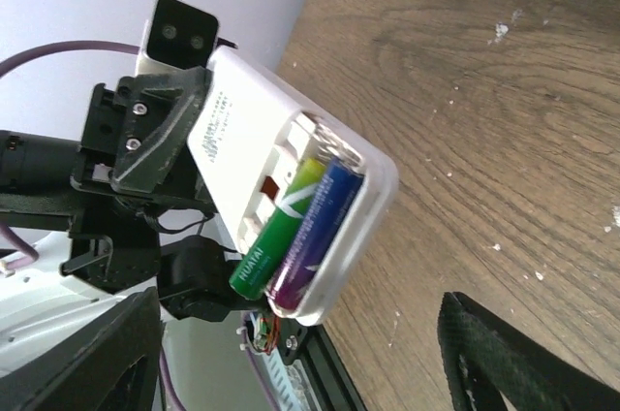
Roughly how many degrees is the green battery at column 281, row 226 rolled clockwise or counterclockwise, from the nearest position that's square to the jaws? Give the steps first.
Ends: upper column 319, row 160; lower column 241, row 295
Axis, lower to upper (right, down, forward): (0.50, -0.85, -0.17)
Fingers: (0.01, -0.49, 0.87)
Result: 31 degrees clockwise

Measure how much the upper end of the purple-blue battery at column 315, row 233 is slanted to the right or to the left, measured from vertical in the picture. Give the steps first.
Ends: upper column 350, row 164; lower column 279, row 306
Result: 26 degrees to the right

